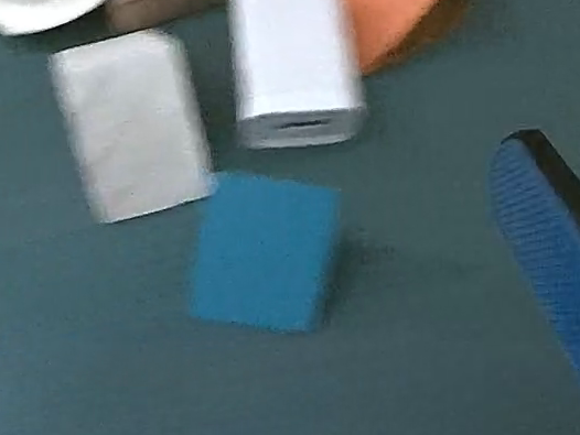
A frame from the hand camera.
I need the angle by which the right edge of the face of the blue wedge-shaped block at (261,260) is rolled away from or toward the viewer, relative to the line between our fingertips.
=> toward the viewer by 4 degrees
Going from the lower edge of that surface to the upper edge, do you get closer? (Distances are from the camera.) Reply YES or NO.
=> YES
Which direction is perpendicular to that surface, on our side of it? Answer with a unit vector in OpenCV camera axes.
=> (0.02, 0.35, -0.94)
